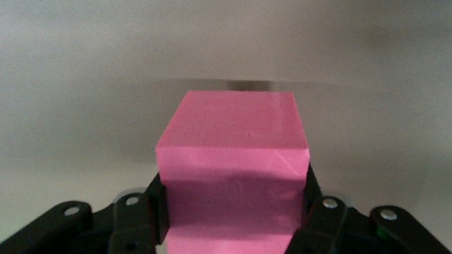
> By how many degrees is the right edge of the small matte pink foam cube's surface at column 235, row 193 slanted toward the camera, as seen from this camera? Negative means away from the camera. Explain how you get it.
Normal (right, down, forward): [-0.07, 0.49, -0.87]
Result: 3
